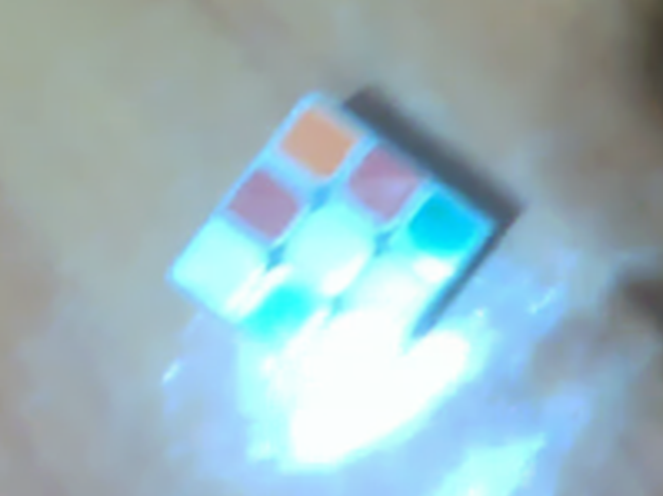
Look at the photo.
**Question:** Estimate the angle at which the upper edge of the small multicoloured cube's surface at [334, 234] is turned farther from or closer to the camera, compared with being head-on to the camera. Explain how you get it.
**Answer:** Normal (right, down, forward): (-0.13, 0.02, -0.99)
Result: closer to the camera by 1 deg

